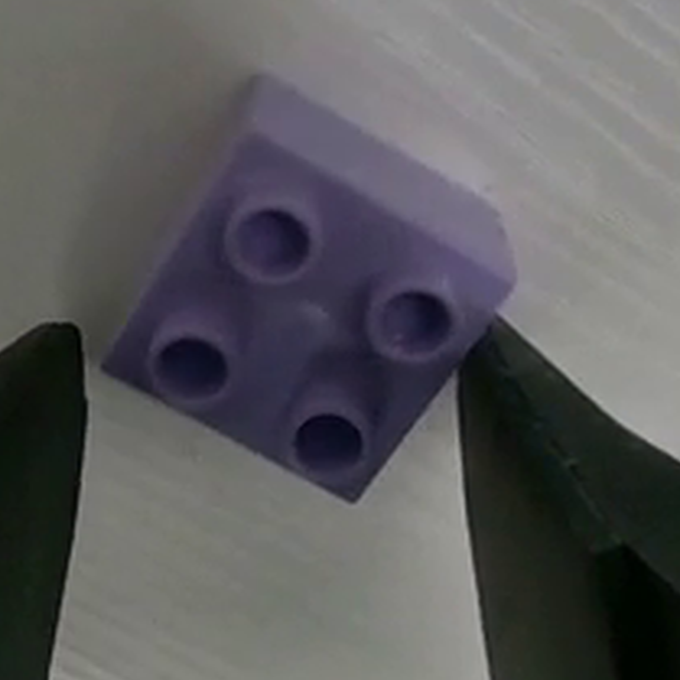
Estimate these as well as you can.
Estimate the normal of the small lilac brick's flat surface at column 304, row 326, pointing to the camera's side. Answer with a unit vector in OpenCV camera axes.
[-0.04, 0.40, -0.92]
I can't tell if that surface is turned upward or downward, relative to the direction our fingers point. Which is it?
up
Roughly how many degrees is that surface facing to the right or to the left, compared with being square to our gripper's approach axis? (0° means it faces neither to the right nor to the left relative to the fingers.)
left by 4°
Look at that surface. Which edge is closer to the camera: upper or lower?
upper
